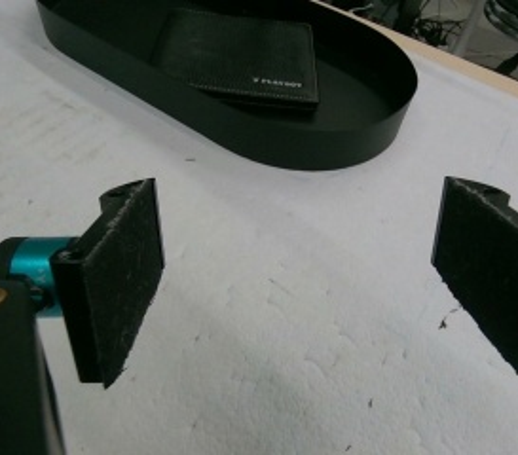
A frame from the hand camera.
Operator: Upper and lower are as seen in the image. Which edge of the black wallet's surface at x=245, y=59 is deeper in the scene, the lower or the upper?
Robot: the upper edge
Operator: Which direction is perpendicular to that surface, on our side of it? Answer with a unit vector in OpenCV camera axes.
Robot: [0.10, -0.57, -0.81]
